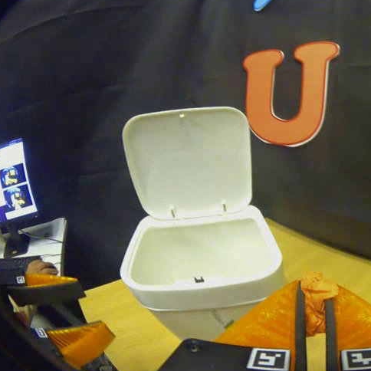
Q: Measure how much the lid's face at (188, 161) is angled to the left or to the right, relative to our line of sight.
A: left by 3 deg
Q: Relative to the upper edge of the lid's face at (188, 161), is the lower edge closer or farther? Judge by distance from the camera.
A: farther
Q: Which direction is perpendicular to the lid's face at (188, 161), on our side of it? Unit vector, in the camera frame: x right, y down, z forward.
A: x=-0.05, y=0.44, z=-0.90
